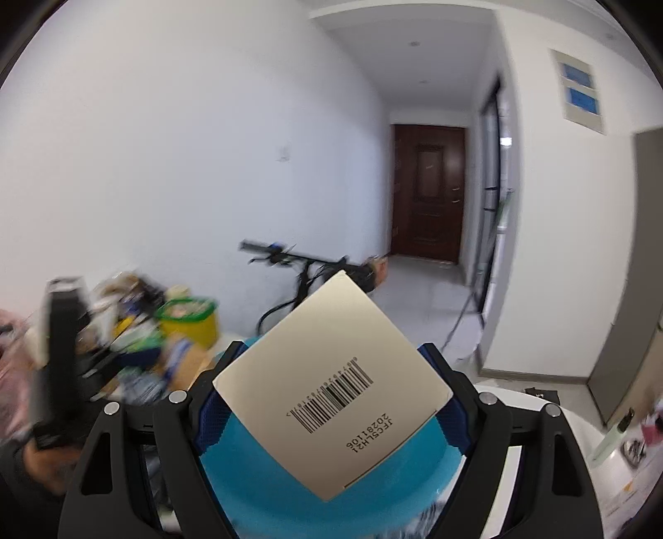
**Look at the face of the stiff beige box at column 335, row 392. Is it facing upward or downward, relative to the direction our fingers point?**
upward

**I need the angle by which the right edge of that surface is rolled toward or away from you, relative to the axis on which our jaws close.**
0 degrees

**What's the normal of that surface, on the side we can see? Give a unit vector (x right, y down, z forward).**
[0.01, -0.37, -0.93]

